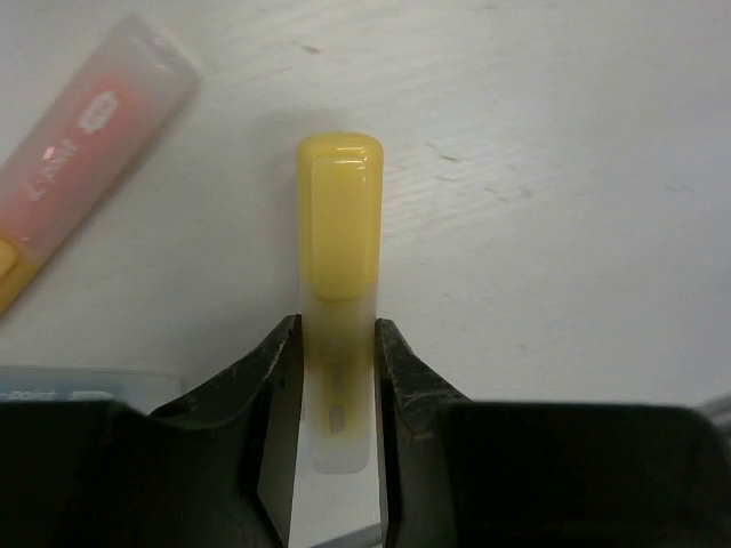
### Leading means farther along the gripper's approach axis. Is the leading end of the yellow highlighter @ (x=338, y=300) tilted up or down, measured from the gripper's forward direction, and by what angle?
up by 65°

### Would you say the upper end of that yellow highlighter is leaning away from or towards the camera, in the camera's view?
towards the camera

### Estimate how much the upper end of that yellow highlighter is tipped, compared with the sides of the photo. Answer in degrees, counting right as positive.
-1

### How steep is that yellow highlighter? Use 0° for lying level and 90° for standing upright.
5°

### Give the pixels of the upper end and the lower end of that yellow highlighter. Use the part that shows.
(x=337, y=132) and (x=340, y=473)

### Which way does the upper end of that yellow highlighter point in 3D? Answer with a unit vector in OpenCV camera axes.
x=0.02, y=-0.90, z=-0.43

